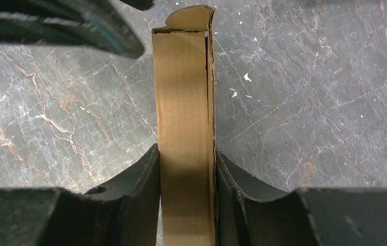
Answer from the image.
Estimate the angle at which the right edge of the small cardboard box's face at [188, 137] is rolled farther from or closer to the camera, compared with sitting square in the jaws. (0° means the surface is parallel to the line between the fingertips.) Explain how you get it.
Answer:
Normal (right, down, forward): x=-0.08, y=0.06, z=-1.00
Line between the fingertips: x=1.00, y=0.00, z=0.02
Result: closer to the camera by 6°
